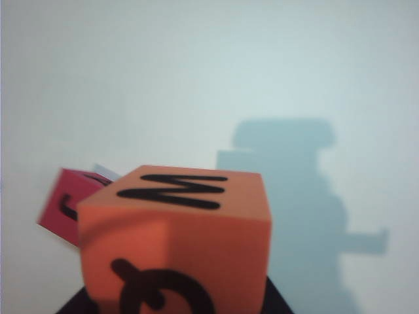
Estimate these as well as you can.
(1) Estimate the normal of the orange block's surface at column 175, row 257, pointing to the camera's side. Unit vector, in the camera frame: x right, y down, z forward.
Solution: x=-0.07, y=0.14, z=-0.99
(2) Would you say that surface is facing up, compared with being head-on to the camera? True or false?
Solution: false
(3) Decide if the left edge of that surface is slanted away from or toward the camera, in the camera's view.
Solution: away
